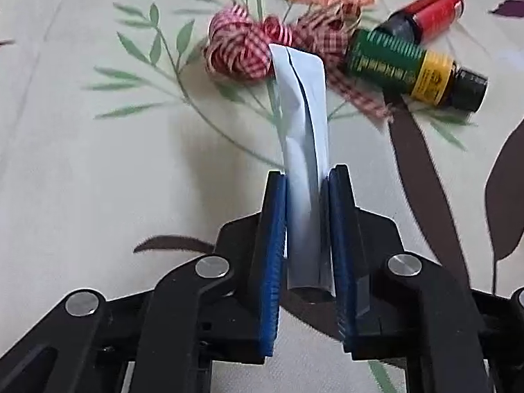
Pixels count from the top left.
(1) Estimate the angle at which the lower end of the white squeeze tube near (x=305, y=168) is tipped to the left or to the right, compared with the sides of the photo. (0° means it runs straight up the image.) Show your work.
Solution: Ends: lower (x=311, y=292); upper (x=299, y=43)
Result: 3° to the right
